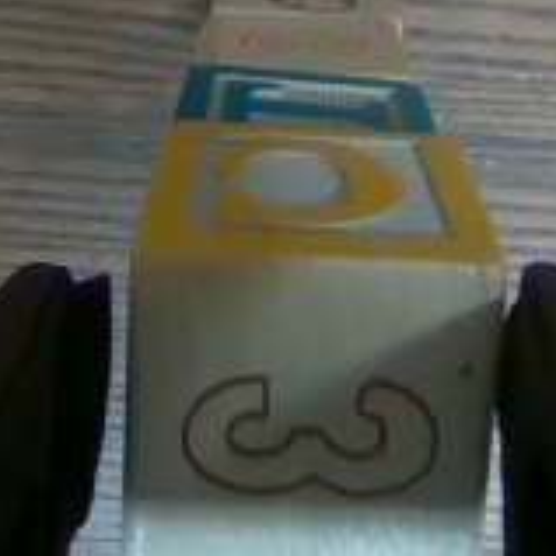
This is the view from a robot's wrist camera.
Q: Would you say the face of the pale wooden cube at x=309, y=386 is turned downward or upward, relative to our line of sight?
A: Downward
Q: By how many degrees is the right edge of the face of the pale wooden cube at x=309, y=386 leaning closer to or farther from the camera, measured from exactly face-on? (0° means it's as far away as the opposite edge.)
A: Farther from the camera by 4°
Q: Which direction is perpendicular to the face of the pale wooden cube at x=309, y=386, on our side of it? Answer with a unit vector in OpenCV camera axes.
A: (0.03, 0.28, -0.96)
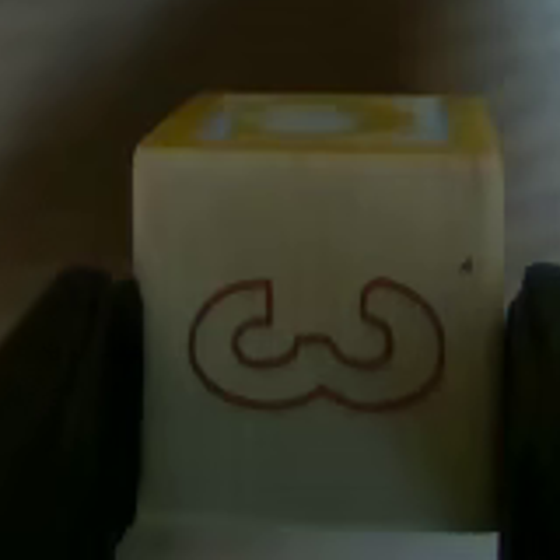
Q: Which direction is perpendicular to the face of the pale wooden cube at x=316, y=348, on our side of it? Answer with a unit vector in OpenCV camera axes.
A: (-0.12, 0.25, -0.96)
